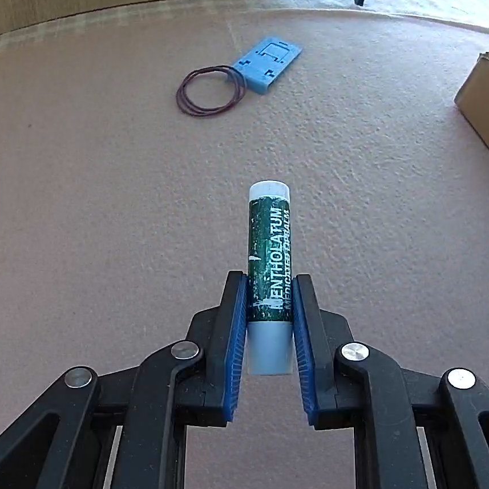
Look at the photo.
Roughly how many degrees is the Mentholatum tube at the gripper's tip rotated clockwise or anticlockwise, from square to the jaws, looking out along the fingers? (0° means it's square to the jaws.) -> 0°
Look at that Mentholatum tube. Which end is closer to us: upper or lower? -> Lower
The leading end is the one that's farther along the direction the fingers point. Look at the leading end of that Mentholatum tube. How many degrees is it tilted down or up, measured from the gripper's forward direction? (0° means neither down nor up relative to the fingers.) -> 46° up
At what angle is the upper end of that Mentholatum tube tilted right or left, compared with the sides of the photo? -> 0°
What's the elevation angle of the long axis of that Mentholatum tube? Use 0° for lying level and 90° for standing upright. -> 4°
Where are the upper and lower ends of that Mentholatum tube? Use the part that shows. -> (x=269, y=180) and (x=270, y=375)
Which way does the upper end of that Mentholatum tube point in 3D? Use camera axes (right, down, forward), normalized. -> x=0.02, y=-0.94, z=0.34
